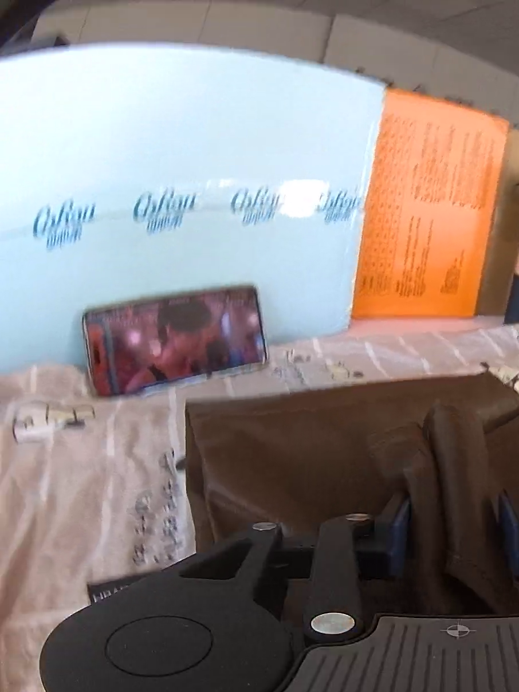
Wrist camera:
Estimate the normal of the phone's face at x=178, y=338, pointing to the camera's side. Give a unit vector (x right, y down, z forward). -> (0.37, -0.17, -0.92)
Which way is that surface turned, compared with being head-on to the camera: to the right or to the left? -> Right.
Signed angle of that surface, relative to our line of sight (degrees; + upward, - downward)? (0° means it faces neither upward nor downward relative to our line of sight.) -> 11
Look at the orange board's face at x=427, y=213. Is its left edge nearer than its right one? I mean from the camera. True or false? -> True.
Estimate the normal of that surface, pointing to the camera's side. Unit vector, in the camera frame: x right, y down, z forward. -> (0.07, 0.34, -0.94)
